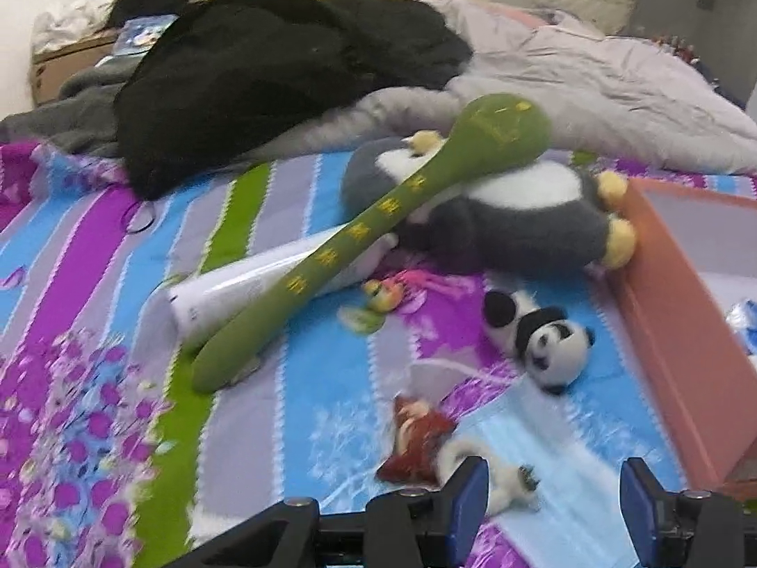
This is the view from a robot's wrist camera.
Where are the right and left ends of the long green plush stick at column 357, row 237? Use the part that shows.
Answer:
column 539, row 107 and column 193, row 387
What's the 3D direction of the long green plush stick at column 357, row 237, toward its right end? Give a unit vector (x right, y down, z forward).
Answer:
(0.73, -0.62, 0.28)
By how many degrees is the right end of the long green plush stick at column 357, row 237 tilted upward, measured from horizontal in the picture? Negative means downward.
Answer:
39
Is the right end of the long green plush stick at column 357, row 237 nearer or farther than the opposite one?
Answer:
farther
